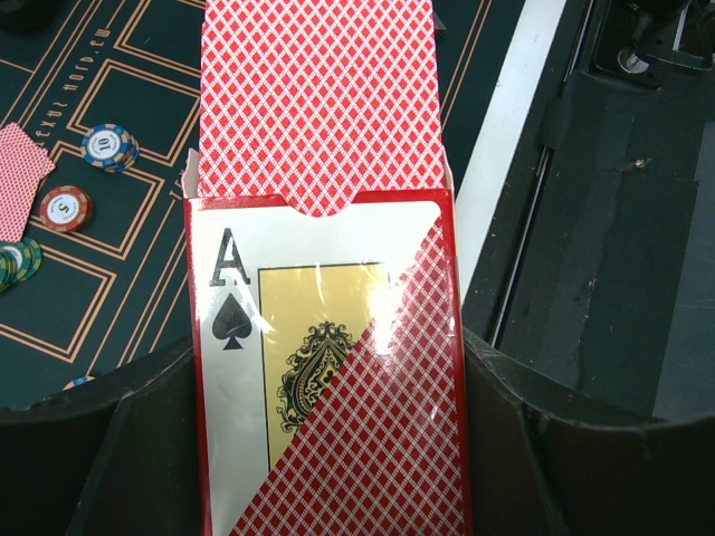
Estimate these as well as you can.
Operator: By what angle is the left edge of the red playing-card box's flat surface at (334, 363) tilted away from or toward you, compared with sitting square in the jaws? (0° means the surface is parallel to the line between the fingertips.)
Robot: toward by 5°
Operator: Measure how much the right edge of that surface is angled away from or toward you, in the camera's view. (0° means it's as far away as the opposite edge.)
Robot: away by 2°
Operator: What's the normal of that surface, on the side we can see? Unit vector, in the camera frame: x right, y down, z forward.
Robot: (0.09, -0.09, -0.99)
